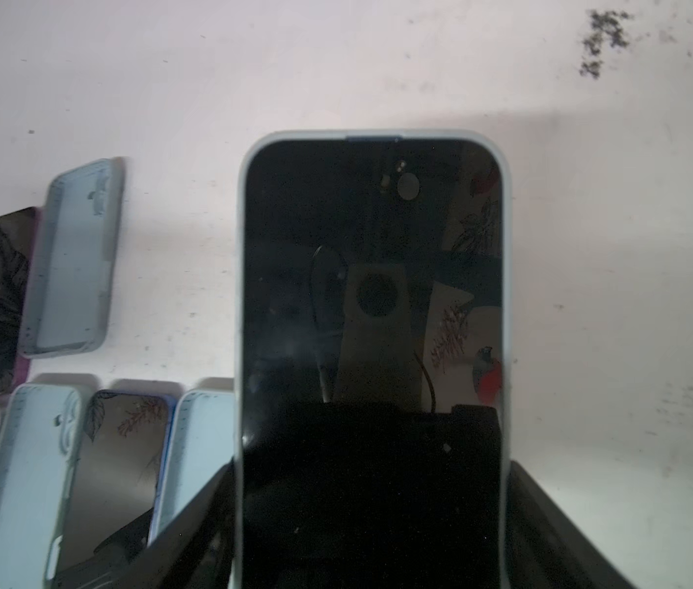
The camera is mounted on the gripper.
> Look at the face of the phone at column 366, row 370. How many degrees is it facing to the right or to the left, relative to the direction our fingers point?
4° to the left
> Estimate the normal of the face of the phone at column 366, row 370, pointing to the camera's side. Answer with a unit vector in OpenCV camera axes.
(-0.12, -0.04, -0.99)
